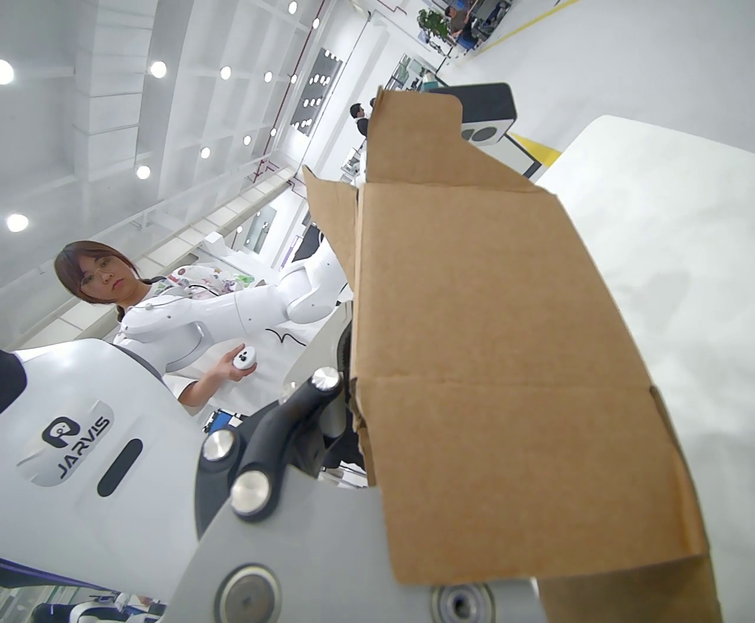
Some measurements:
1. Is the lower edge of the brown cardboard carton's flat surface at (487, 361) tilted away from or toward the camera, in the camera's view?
toward the camera
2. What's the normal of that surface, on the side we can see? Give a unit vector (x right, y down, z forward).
x=0.06, y=-0.53, z=-0.84
